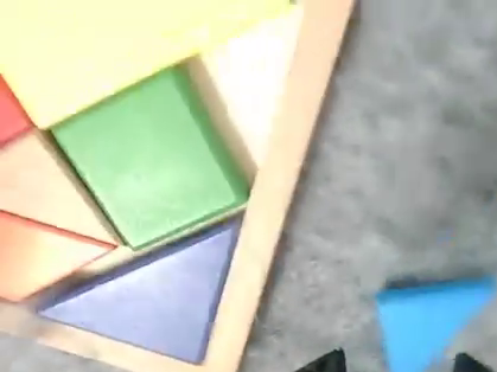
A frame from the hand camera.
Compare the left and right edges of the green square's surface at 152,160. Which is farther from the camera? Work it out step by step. Normal (right, down, forward): (-0.23, 0.24, -0.94)
Result: Left
